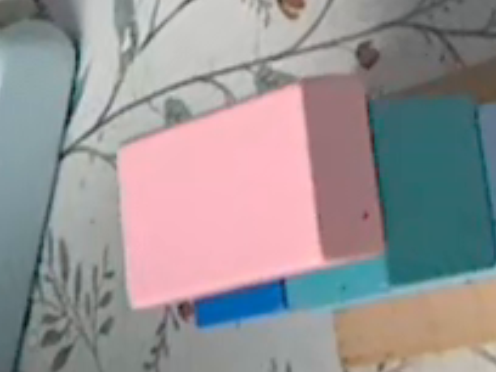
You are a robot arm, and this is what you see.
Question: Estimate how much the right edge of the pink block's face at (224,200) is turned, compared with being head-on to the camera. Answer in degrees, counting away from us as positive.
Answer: -53

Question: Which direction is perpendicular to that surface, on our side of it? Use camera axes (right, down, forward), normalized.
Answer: (-0.79, 0.06, -0.61)

